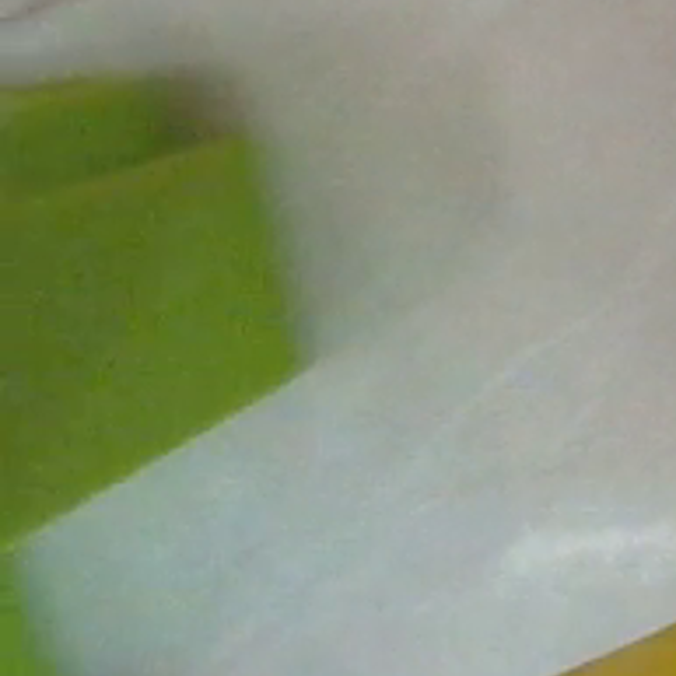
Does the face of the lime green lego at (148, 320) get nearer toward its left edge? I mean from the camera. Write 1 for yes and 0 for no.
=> 1
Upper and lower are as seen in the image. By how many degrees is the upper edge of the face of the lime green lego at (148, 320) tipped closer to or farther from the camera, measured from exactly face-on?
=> 2° farther
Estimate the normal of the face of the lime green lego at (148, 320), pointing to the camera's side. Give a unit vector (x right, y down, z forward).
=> [0.81, -0.02, -0.58]
